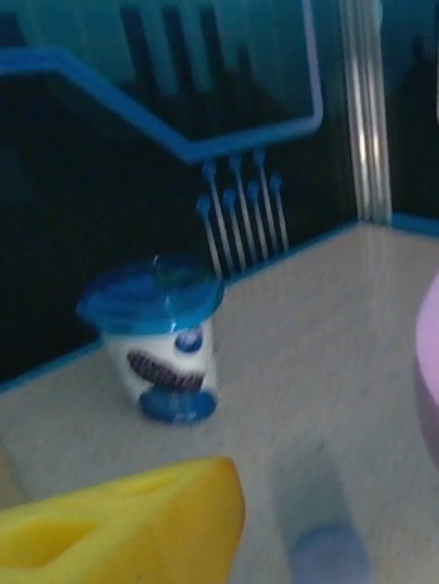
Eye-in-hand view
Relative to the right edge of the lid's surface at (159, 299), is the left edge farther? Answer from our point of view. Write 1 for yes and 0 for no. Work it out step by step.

Normal (right, down, forward): (-0.17, -0.85, -0.50)
Result: 1

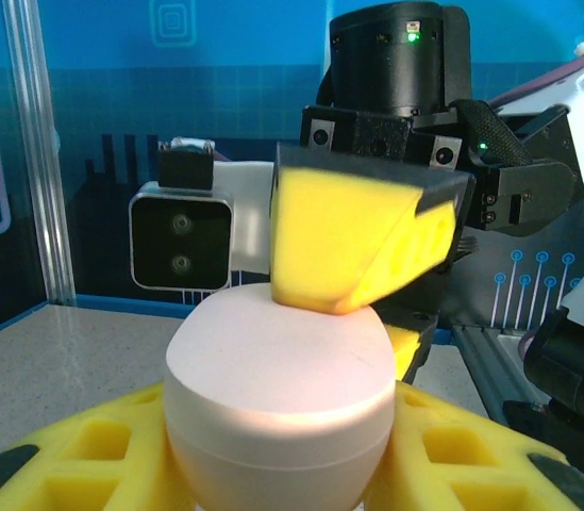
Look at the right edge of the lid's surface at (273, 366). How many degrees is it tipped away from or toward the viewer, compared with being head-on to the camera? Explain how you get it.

Normal (right, down, forward): (0.07, -0.94, -0.33)
Result: Away by 5°

